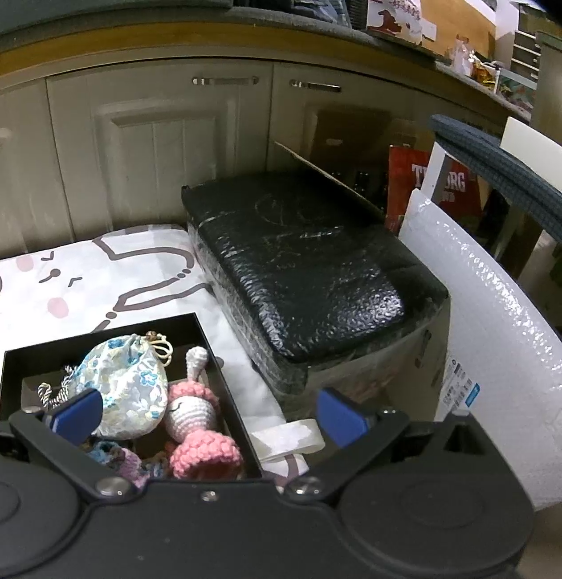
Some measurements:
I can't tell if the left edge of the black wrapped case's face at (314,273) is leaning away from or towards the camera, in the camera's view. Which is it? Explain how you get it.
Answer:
Normal (right, down, forward): [0.09, -0.69, -0.72]
Result: towards the camera
